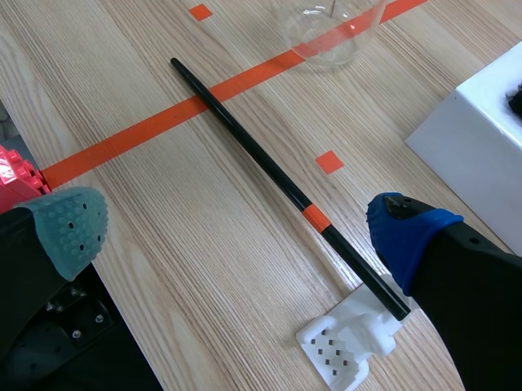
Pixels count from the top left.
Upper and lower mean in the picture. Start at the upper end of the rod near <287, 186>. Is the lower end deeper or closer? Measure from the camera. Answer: Closer.
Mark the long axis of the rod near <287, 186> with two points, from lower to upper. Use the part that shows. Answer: <405, 317> and <172, 58>
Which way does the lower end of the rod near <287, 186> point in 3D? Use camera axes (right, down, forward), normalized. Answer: (0.61, 0.72, -0.35)
